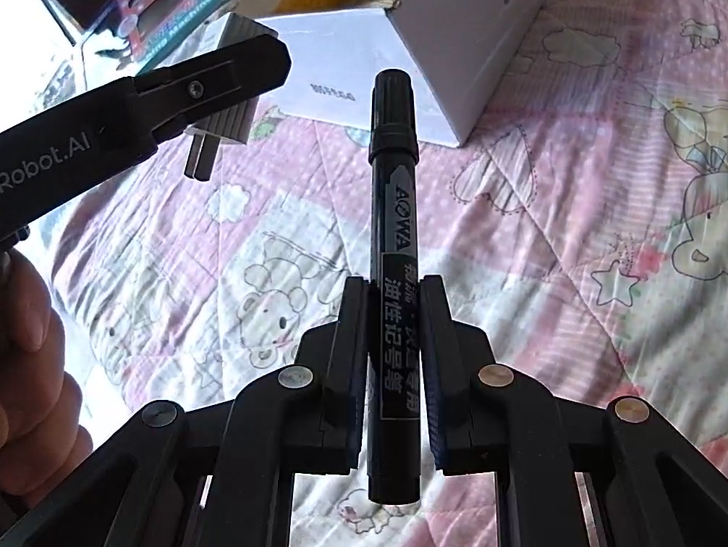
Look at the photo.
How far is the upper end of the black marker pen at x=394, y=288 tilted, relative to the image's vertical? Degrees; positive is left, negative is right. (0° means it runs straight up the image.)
0
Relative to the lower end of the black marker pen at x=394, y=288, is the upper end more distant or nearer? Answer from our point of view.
More distant
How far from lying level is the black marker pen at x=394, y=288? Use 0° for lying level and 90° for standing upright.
9°
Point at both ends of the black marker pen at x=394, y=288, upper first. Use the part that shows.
x=393, y=69 and x=393, y=504
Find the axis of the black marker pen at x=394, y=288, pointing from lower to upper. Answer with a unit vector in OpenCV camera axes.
[0.03, -0.95, 0.30]
